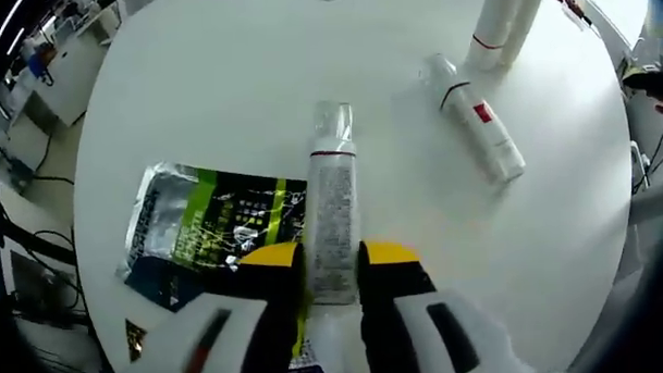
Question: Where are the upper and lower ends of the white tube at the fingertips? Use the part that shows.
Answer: (334, 102) and (328, 304)

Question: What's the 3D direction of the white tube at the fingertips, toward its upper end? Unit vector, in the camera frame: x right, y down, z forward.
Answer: [0.02, -0.92, 0.39]

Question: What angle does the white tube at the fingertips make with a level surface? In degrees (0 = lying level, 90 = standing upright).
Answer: 3 deg

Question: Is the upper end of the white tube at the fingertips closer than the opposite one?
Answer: no

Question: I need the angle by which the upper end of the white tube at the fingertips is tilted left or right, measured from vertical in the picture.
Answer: 2 deg right

